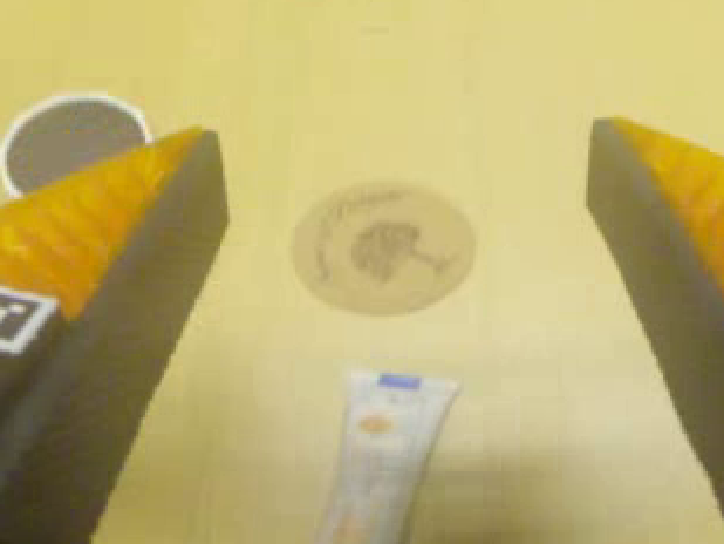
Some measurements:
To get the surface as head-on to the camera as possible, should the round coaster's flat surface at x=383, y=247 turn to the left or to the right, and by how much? turn it 7° right
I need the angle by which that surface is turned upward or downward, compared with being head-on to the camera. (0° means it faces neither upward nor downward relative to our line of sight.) 22° up
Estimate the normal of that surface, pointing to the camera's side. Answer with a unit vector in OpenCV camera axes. (-0.13, -0.34, -0.93)
